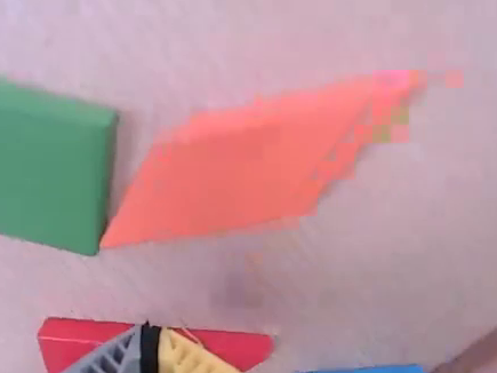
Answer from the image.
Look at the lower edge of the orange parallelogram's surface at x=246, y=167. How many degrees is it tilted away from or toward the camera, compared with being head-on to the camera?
27 deg away.
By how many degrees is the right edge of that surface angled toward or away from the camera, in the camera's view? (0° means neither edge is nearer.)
4 deg toward.
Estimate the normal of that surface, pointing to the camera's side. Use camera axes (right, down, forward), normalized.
(-0.06, 0.48, -0.87)
